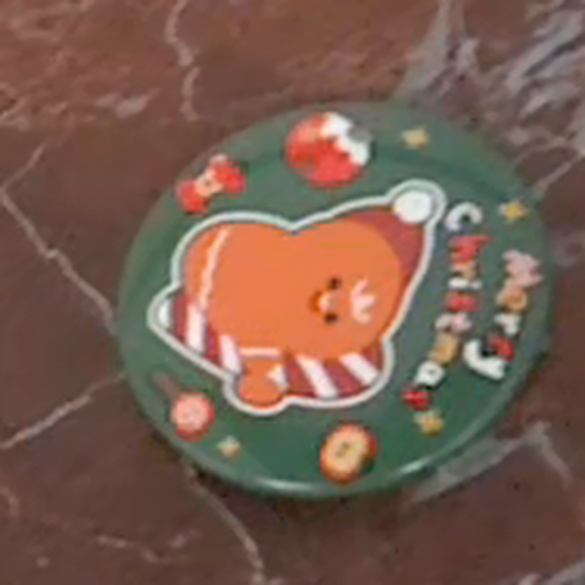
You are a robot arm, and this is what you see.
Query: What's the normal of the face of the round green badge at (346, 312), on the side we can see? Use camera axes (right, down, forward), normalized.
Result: x=-0.13, y=-0.42, z=-0.90
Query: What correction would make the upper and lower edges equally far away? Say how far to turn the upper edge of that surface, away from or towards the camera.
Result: turn it 25° towards the camera
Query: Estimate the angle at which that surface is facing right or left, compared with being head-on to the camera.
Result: 7° left
